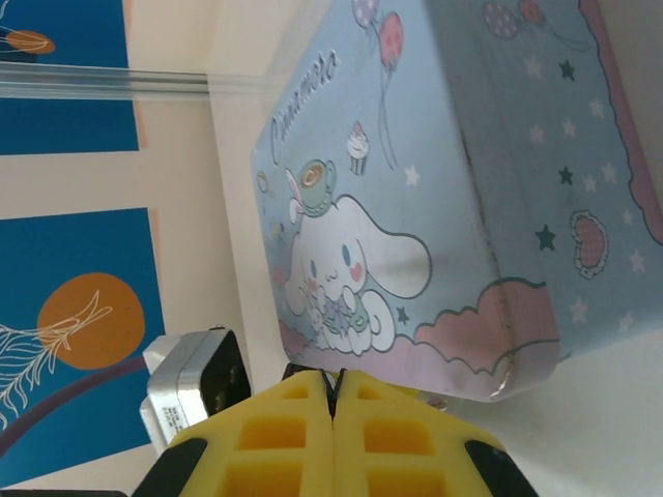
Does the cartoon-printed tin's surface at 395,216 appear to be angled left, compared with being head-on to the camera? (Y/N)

Y

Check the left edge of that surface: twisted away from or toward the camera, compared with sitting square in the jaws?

away

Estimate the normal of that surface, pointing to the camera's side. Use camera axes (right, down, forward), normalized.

(-0.90, 0.13, -0.42)

